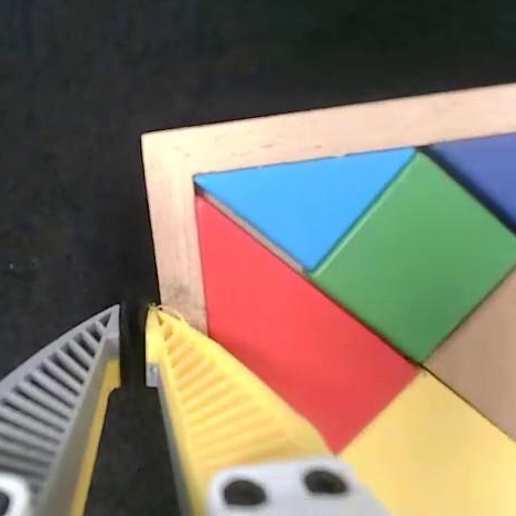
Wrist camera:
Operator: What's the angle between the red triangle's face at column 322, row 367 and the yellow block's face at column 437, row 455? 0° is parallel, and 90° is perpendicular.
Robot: 2 degrees.
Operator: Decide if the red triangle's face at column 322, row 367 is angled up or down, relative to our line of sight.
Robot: Down.
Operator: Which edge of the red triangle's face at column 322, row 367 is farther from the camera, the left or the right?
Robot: Right.
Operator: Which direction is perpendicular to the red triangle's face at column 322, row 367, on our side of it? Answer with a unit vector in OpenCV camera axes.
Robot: [0.18, 0.24, -0.95]
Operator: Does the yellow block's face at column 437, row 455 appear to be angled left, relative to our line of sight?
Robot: No.
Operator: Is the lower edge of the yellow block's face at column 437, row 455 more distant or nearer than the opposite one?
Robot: More distant.
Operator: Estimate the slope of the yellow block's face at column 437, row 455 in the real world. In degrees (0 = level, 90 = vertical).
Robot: 1 degree.
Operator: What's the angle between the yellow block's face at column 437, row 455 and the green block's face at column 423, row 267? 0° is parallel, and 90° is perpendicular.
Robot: 7 degrees.
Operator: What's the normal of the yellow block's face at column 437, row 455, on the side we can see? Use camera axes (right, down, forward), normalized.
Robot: [0.22, 0.23, -0.95]
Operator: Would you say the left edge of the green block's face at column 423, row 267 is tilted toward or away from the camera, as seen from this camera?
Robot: Toward.
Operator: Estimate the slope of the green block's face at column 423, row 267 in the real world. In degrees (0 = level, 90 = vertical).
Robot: 8 degrees.
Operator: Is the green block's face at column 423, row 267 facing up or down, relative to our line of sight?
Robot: Down.
